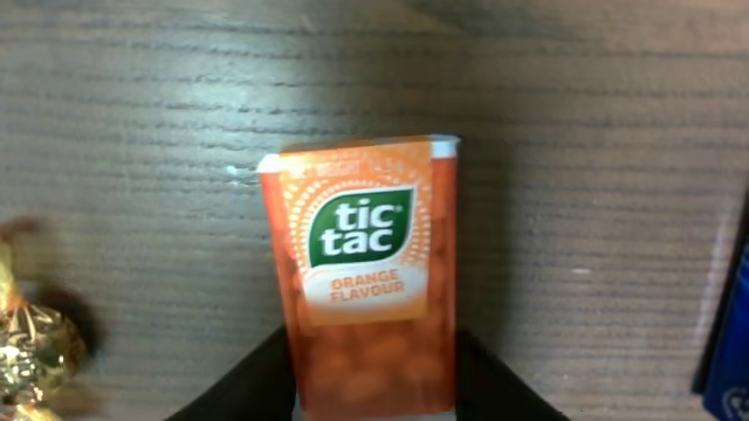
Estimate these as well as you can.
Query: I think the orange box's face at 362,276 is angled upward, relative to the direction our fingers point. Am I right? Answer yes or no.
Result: Yes.
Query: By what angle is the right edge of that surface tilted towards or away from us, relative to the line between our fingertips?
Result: 5 degrees away.
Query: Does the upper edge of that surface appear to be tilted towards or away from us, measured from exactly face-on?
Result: Towards.
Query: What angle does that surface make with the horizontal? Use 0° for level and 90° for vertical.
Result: 4 degrees.
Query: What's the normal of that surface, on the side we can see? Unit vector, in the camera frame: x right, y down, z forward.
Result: (0.04, 0.21, -0.98)
